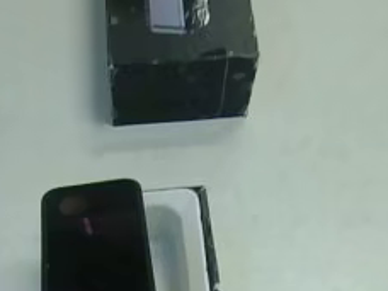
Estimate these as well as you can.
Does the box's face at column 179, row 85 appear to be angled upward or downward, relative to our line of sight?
Downward
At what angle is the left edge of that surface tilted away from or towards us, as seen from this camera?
6 degrees towards us
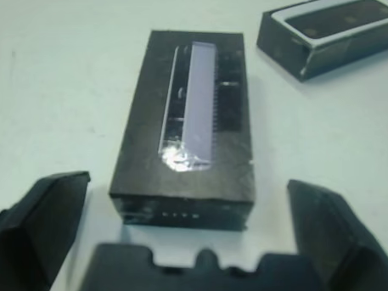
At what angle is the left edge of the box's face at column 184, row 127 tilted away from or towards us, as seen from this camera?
2 degrees away from us
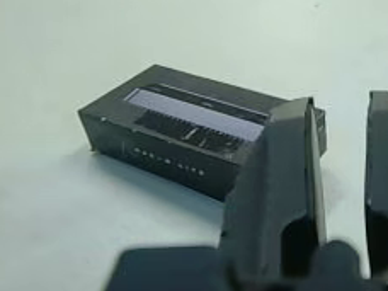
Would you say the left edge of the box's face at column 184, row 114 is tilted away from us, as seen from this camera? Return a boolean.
True
